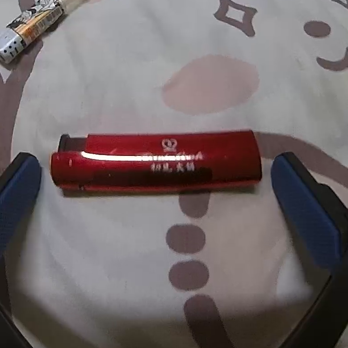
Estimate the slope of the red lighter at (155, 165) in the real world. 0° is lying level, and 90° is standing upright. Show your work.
Ends: right (261, 156); left (49, 165)
Axis, left to right (right, down, forward): [1.00, -0.06, 0.07]
Up: [0.07, -0.25, -0.97]
Result: 1°

